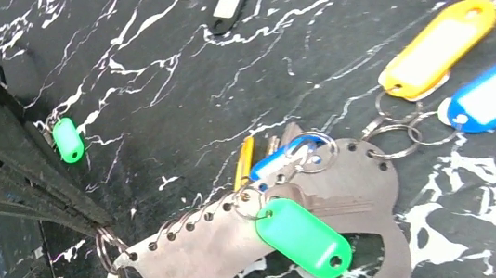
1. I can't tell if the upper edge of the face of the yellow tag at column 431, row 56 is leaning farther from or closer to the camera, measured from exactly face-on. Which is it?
farther from the camera
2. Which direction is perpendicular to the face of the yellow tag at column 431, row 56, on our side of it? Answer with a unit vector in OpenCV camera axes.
x=-0.39, y=-0.31, z=-0.87
